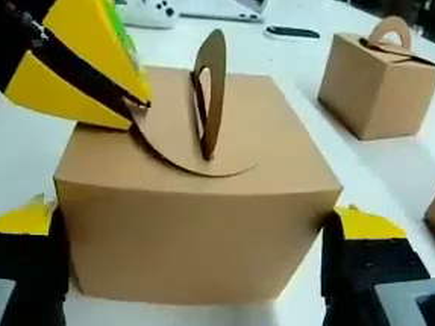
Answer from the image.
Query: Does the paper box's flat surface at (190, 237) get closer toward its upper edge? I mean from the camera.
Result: Yep
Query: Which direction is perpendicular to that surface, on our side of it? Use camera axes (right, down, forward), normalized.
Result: [0.10, 0.66, -0.75]
